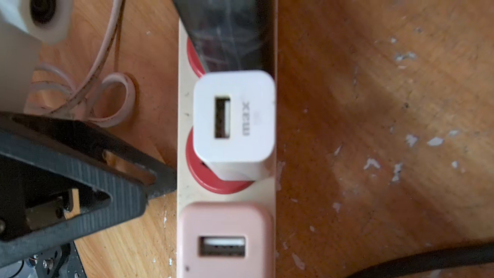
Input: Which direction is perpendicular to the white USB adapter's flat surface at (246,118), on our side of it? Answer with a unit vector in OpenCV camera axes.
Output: (-0.10, -0.33, -0.94)
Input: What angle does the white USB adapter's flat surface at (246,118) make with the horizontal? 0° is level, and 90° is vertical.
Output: 28°
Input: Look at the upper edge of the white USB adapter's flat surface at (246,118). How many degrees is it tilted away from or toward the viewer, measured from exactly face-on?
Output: Away from the viewer by 23°
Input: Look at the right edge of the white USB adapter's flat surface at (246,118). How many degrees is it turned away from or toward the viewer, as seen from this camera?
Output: Toward the viewer by 7°
